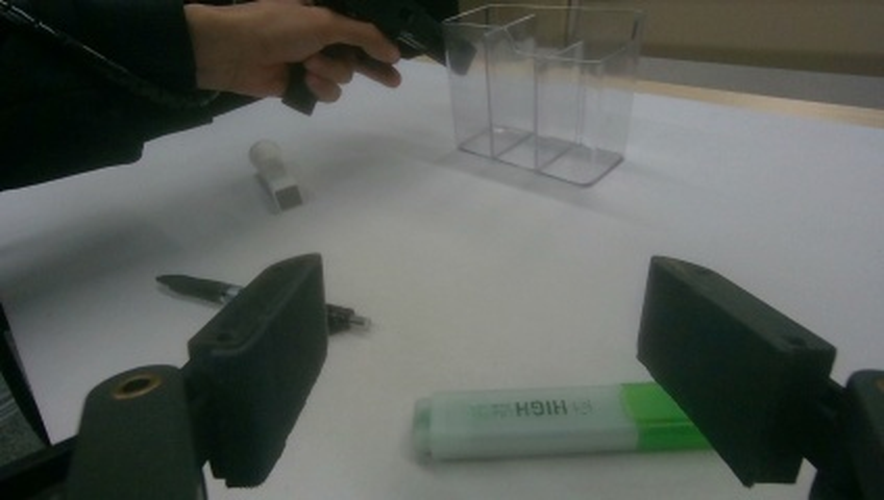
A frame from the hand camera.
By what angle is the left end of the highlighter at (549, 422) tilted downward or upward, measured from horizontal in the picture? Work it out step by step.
Ends: left (413, 428); right (701, 415)
Result: 3° down
